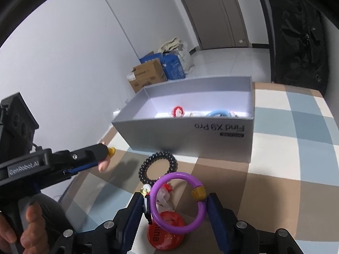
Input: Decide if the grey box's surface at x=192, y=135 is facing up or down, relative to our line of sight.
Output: Down
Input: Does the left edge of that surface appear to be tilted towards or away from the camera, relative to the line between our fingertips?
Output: Away
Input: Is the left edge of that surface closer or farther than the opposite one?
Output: Farther
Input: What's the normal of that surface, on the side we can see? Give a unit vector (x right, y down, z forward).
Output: (-0.39, 0.67, -0.63)
